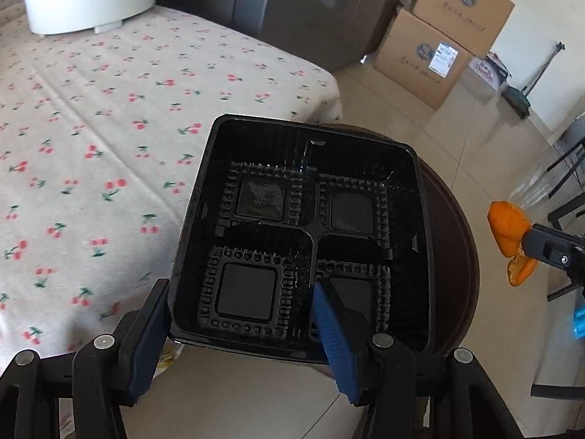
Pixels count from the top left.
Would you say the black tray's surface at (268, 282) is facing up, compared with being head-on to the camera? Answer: yep
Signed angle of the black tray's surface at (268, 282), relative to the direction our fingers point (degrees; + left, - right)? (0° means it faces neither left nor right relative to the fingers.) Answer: 8
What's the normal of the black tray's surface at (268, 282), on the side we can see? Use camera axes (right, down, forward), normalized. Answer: (0.06, -0.44, -0.90)
